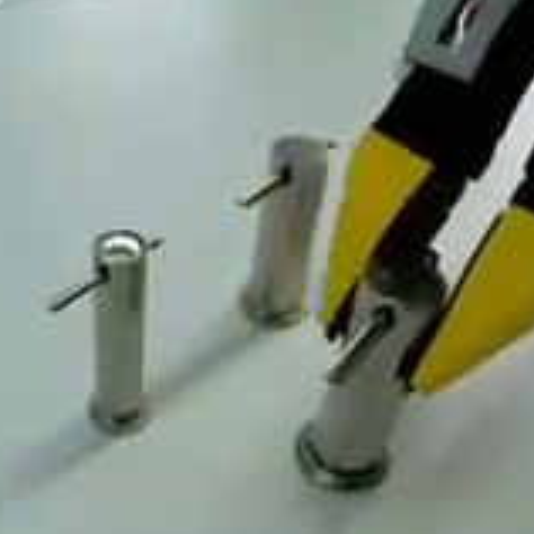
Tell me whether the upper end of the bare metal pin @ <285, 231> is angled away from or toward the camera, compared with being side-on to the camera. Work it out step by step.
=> Ends: upper <302, 135>; lower <267, 327>
Axis, lower to upper (right, down, forward): x=0.13, y=-0.77, z=-0.62
Result: toward
